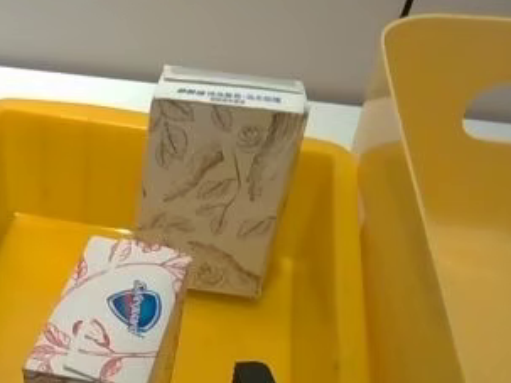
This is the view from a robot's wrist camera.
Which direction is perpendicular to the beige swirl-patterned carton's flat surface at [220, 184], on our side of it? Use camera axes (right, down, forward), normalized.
x=0.02, y=0.52, z=-0.85
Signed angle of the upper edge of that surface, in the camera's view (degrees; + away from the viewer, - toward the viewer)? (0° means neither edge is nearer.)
-31
